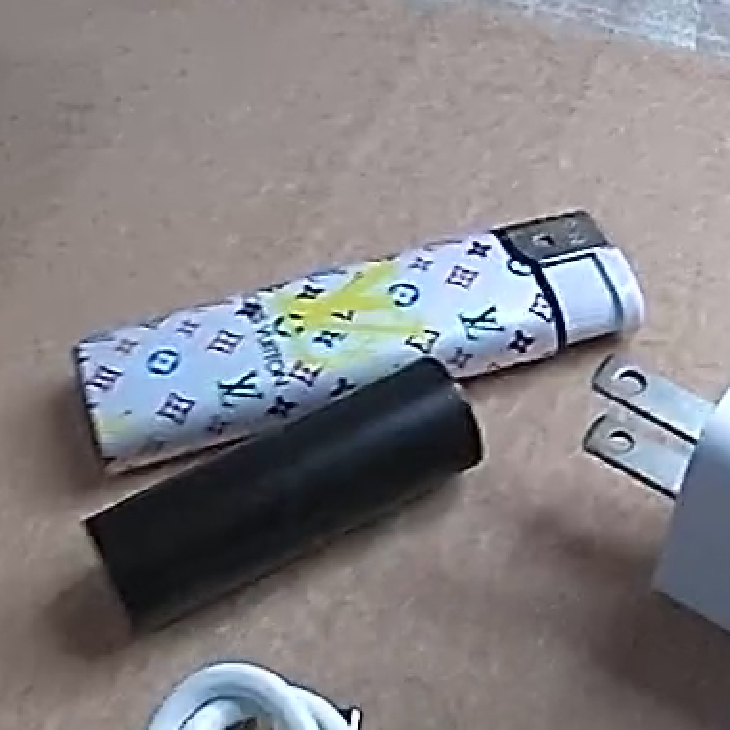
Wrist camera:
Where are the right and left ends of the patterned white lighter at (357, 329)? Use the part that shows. (631, 256) and (85, 411)
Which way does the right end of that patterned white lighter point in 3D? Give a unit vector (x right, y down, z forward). x=0.95, y=-0.28, z=0.15
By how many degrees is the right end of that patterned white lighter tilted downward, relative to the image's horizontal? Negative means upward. -16
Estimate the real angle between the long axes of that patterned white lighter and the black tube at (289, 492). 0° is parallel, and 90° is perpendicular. 12 deg.
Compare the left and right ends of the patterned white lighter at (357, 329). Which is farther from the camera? Right.
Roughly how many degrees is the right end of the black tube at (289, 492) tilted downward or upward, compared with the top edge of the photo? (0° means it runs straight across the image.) Up by 27 deg.
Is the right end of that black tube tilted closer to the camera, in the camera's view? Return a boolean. False
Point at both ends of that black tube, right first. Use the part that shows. (468, 402) and (110, 585)
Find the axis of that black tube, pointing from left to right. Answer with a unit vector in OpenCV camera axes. x=0.86, y=-0.43, z=0.27
